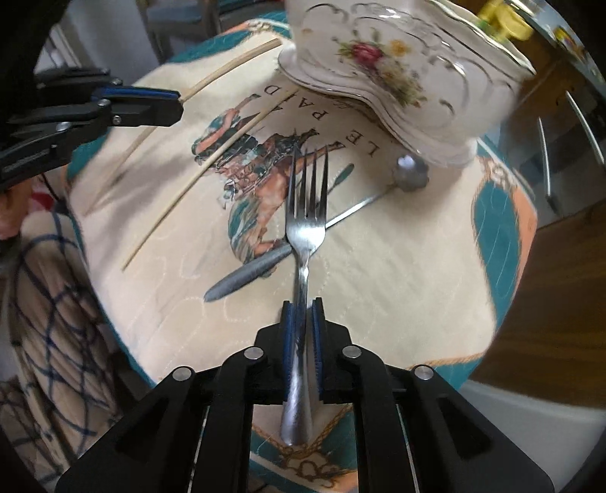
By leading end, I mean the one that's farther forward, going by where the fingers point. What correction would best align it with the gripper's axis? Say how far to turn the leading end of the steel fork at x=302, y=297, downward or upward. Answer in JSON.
{"turn": "down", "degrees": 61}

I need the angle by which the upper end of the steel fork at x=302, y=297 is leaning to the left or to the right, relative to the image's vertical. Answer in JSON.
{"direction": "right", "degrees": 2}

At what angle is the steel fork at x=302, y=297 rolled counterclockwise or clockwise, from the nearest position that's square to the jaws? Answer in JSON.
{"direction": "CW", "degrees": 2}

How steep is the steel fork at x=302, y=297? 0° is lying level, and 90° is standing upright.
2°

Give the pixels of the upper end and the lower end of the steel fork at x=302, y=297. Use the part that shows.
x=307, y=147 and x=298, y=445

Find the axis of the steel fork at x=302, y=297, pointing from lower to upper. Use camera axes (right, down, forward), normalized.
x=0.03, y=-0.96, z=0.27

